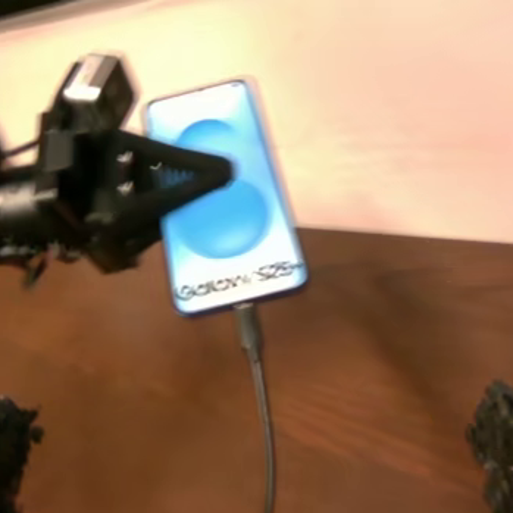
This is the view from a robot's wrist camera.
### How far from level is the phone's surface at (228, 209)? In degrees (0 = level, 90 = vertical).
31°

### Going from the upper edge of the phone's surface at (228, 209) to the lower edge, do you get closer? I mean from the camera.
yes

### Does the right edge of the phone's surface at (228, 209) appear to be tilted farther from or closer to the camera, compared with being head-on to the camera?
closer

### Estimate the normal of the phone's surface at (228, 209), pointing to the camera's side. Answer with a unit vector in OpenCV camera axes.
[-0.07, -0.39, -0.92]

